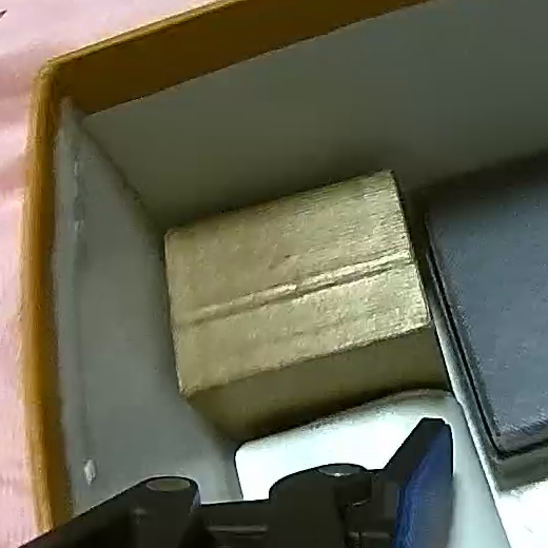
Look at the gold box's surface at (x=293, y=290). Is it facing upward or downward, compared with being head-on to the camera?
Up
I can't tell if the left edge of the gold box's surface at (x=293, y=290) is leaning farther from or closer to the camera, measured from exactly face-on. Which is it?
Farther
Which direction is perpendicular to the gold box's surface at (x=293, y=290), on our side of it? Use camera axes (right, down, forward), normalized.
[-0.24, -0.40, -0.88]
